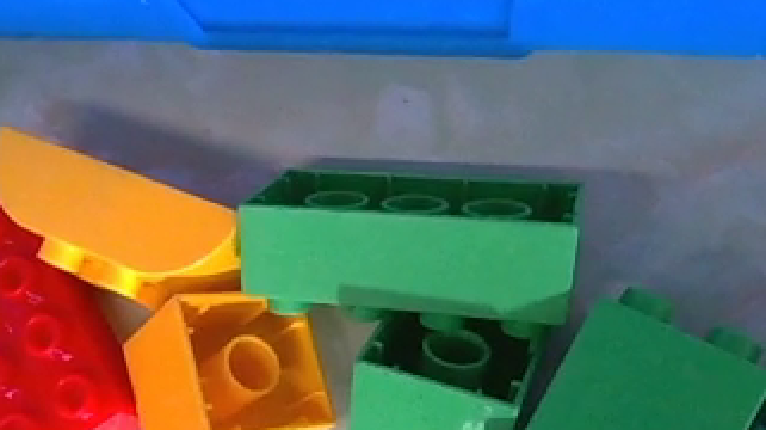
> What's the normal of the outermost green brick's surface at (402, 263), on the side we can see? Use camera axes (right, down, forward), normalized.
x=-0.21, y=0.22, z=-0.95
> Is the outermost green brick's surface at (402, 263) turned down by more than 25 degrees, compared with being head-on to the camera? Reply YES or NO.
NO
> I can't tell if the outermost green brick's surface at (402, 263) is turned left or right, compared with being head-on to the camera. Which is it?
Left
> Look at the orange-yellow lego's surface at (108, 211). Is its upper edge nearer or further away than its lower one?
Further away
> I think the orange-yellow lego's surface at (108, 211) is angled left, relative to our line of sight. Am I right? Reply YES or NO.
YES
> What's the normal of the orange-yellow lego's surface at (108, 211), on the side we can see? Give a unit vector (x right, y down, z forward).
x=-0.19, y=-0.30, z=-0.93
